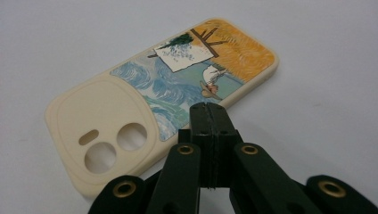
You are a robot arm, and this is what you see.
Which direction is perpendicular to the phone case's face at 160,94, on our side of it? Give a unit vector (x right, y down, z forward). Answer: (-0.02, -0.51, -0.86)
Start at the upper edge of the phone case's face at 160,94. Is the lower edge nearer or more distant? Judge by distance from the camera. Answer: Nearer.
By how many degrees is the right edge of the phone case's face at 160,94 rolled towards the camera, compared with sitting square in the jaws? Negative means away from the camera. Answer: 2
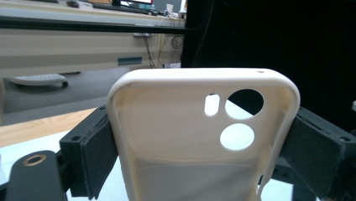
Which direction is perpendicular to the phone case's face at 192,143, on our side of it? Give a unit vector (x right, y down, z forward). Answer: (0.05, 0.39, -0.92)
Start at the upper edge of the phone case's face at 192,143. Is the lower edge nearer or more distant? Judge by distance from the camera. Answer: More distant.
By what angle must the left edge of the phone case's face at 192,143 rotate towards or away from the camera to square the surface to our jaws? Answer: Turn it away from the camera by 3 degrees.
